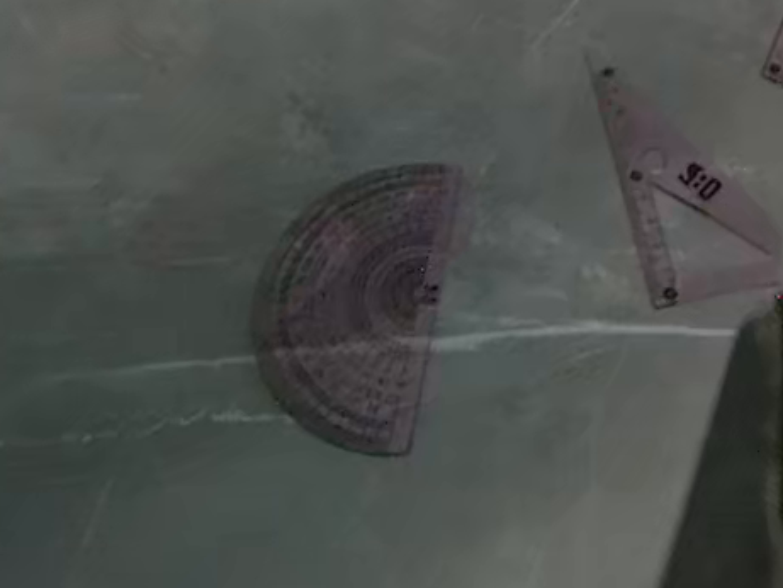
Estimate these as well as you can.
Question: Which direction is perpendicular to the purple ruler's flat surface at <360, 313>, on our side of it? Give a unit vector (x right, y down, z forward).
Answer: [0.05, -0.59, -0.80]

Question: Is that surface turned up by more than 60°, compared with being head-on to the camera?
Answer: no

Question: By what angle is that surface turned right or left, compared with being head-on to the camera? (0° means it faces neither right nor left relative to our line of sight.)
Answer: 3° right

